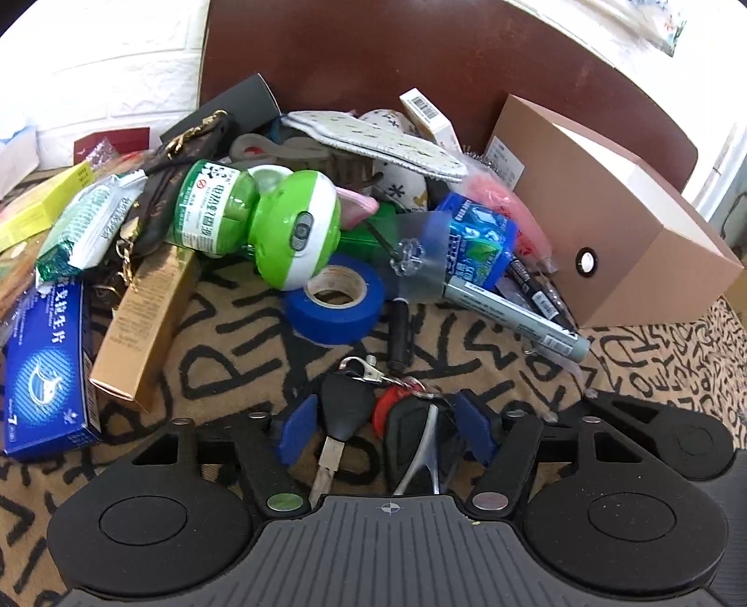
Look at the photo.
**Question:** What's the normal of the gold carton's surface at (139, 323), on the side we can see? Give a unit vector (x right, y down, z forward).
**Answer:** x=0.41, y=-0.49, z=-0.77

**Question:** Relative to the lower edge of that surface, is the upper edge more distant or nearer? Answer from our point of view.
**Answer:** more distant

